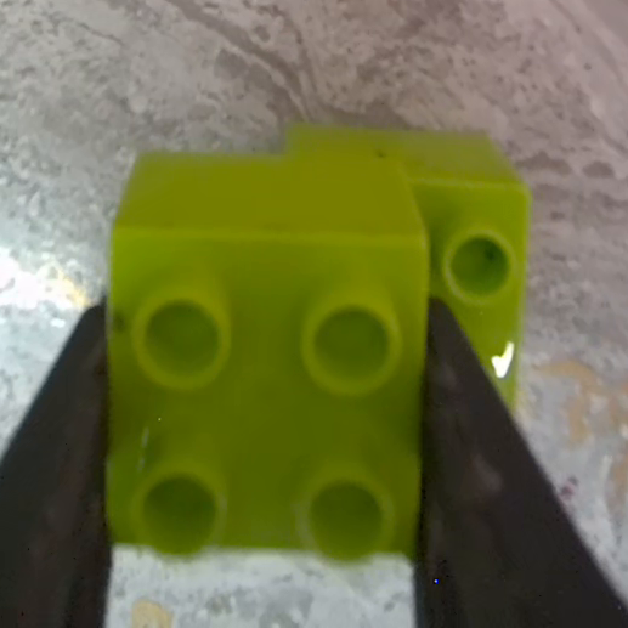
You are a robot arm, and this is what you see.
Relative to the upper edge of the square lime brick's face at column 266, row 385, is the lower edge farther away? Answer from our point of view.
yes
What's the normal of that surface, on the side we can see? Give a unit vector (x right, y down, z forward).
[0.03, 0.40, -0.91]
